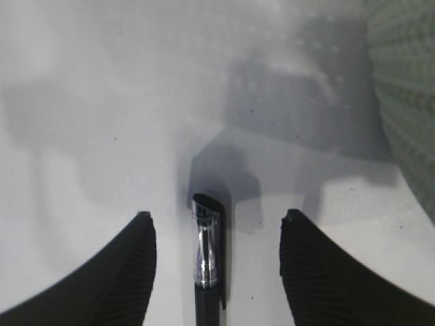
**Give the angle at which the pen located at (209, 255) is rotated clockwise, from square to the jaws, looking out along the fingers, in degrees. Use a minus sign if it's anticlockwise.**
0

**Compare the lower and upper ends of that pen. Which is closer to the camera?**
the upper end

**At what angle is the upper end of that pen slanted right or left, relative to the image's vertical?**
0°

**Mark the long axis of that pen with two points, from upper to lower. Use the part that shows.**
(209, 193) and (209, 325)

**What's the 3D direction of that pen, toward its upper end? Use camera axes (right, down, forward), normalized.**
(0.00, -0.97, -0.22)

